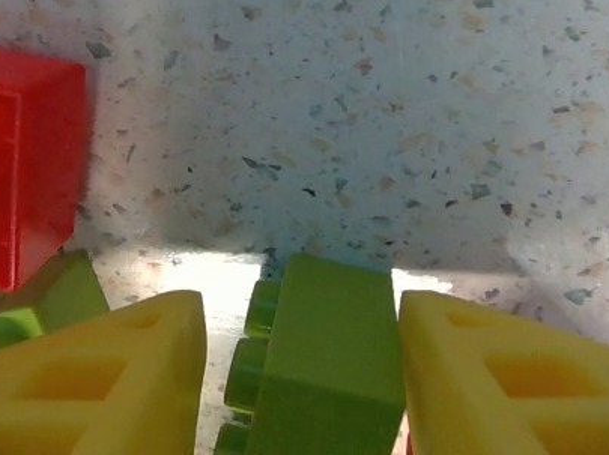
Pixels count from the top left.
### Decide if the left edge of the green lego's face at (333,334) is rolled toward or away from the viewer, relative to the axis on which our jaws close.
Toward.

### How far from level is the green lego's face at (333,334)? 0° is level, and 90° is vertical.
84°.

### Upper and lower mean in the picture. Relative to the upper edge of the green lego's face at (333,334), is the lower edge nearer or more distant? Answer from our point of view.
Nearer.

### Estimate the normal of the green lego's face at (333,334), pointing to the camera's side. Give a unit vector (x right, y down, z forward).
[0.15, -0.83, -0.54]

